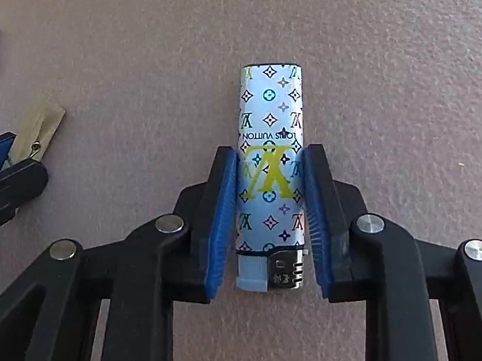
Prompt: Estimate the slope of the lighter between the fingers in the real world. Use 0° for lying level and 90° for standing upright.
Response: 0 degrees

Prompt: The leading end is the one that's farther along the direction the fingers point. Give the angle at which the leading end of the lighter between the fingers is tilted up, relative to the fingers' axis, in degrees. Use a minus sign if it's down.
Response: 53

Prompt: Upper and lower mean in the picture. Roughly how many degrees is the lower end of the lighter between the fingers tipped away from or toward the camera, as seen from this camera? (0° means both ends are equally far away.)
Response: 5 degrees toward

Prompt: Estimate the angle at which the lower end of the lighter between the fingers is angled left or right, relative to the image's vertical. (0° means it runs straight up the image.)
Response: 1 degree right

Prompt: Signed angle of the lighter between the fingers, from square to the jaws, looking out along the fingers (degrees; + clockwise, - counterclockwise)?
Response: -2

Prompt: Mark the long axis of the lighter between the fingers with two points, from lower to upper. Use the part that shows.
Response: (273, 292) and (267, 63)

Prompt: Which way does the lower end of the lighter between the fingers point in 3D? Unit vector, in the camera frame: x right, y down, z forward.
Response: x=0.01, y=1.00, z=-0.07

